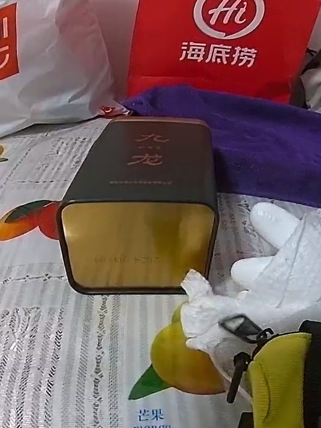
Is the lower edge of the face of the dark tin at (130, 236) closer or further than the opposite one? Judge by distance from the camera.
Further

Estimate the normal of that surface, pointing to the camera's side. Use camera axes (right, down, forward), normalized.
x=-0.06, y=0.57, z=-0.82

